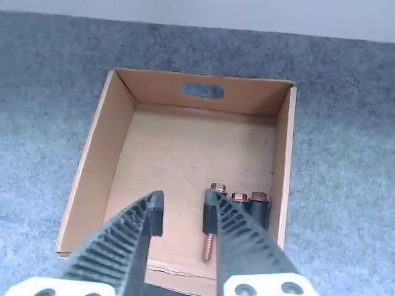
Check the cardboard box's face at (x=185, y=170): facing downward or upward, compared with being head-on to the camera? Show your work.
Normal (right, down, forward): x=-0.15, y=-0.33, z=-0.93
Result: Upward.
